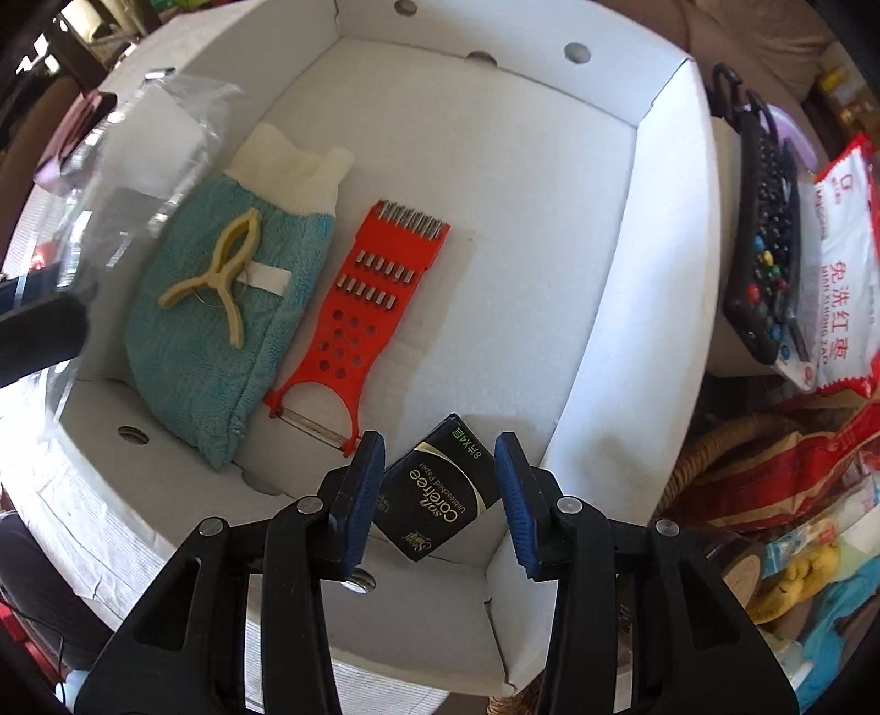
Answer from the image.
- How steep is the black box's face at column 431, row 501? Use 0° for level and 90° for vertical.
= 3 deg
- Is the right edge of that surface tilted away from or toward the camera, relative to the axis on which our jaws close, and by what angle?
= 0 deg
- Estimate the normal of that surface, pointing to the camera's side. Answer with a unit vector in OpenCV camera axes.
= x=0.01, y=-0.02, z=-1.00
